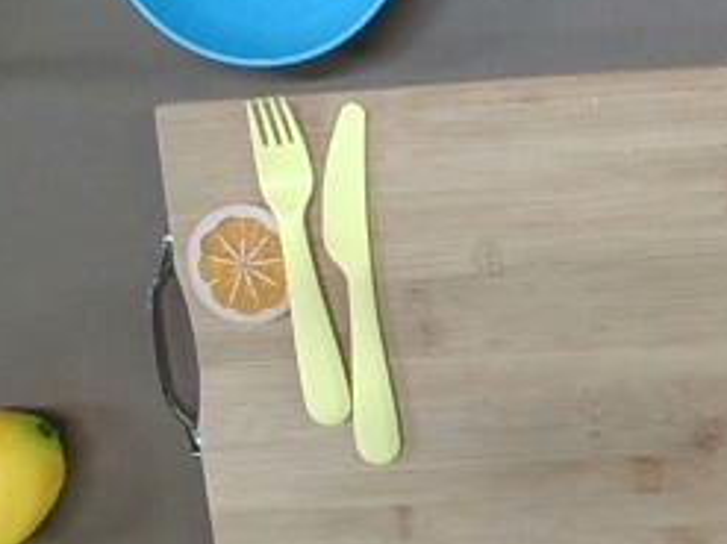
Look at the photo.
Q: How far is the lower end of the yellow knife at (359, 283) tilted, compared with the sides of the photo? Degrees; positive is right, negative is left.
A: 7
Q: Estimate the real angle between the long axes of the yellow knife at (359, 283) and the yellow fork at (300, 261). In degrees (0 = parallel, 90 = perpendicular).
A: 3 deg
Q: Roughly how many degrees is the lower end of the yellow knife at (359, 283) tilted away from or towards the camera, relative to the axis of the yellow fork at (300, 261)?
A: 1 deg away
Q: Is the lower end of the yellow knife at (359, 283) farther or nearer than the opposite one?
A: Farther
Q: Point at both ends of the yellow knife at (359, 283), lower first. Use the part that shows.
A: (382, 463) and (337, 105)
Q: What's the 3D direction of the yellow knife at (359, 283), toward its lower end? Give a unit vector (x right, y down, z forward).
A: x=0.12, y=0.98, z=0.18
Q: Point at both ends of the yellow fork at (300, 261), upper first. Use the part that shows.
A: (270, 96) and (330, 425)
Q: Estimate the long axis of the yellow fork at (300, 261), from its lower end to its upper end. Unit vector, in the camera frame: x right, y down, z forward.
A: x=-0.17, y=-0.97, z=-0.16
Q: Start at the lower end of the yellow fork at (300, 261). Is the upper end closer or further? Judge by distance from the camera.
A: Closer
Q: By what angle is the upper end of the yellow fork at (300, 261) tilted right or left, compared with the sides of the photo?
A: 10 deg left
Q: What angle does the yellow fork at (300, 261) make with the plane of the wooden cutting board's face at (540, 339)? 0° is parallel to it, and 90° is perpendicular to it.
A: 1 deg
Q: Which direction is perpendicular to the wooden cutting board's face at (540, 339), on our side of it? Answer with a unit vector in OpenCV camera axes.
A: x=-0.23, y=0.22, z=-0.95
